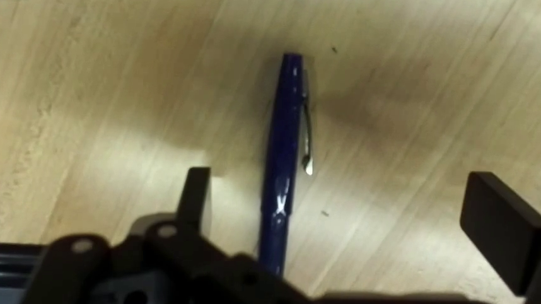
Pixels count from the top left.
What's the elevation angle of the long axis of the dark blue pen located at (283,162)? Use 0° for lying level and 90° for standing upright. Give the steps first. Ends: upper (299,53); lower (266,274)
Axis, lower to upper (right, down, forward): (0.13, -0.95, -0.28)
Up: (0.00, 0.30, -0.96)
Result: 1 deg
